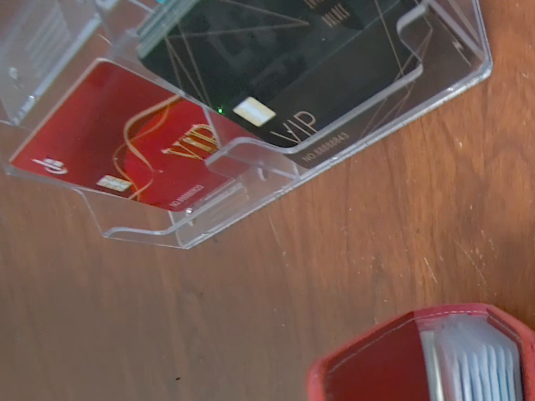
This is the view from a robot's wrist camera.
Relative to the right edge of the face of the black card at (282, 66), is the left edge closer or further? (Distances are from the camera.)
Further.

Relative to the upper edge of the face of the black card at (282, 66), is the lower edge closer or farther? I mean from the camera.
Farther.

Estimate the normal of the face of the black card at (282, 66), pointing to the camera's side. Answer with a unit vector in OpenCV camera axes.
[-0.17, 0.83, -0.54]

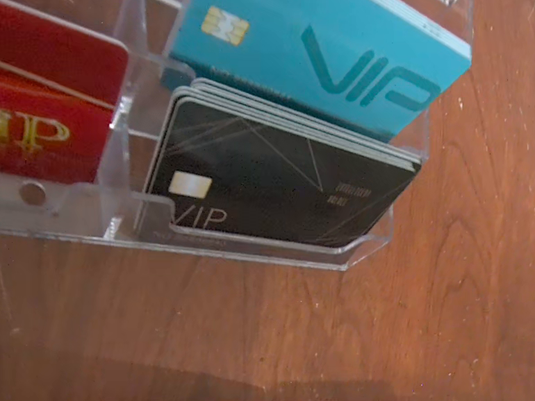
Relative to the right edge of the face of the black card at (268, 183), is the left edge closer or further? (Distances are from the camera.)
Closer.

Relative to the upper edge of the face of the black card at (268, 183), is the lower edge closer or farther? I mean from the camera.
Farther.

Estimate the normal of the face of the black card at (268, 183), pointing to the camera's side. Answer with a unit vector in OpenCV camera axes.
[0.25, 0.72, -0.65]

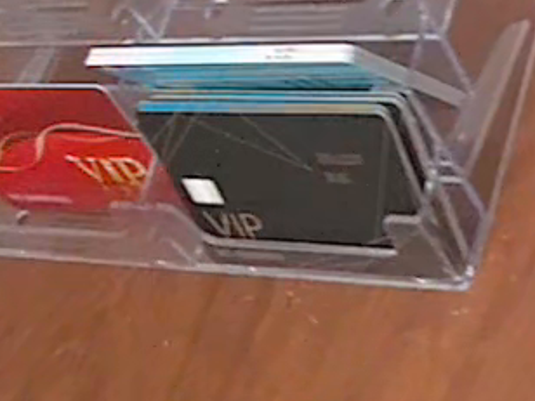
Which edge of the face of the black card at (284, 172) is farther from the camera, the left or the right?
Left.

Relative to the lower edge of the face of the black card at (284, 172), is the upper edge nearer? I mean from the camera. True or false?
True.

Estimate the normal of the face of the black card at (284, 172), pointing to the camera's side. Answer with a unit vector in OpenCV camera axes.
[-0.52, 0.67, -0.53]

